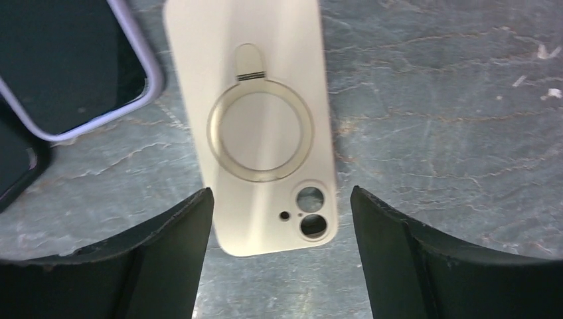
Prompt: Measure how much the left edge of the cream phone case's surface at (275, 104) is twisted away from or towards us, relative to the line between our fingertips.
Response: Towards by 4°.

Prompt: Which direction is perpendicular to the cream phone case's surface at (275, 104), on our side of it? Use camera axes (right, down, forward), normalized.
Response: [0.06, 0.29, -0.96]

